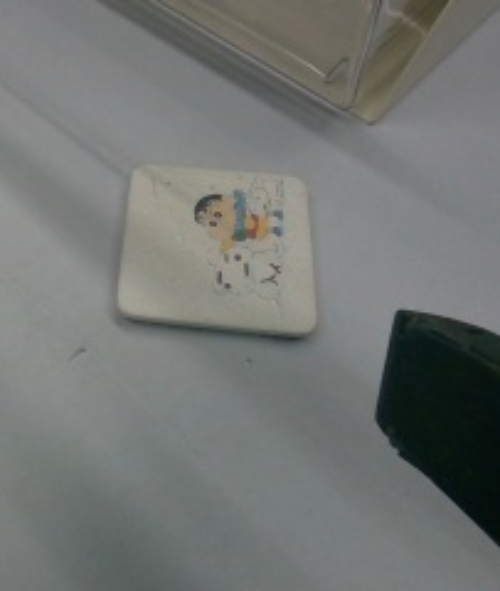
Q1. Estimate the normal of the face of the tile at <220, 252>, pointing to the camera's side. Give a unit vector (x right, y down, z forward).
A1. (0.24, -0.46, -0.86)

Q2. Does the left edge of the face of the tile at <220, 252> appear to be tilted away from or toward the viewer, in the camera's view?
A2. Toward the viewer

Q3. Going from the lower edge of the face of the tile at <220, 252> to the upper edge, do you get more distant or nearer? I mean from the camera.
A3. More distant

